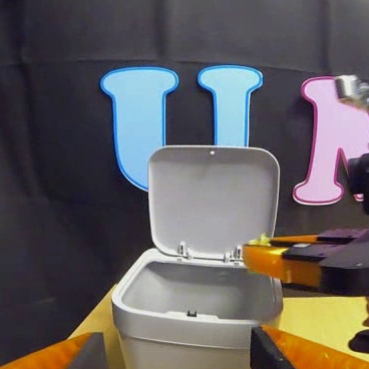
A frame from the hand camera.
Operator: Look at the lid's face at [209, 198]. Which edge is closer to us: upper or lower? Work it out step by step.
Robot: Normal (right, down, forward): (-0.14, 0.34, -0.93)
Result: Upper
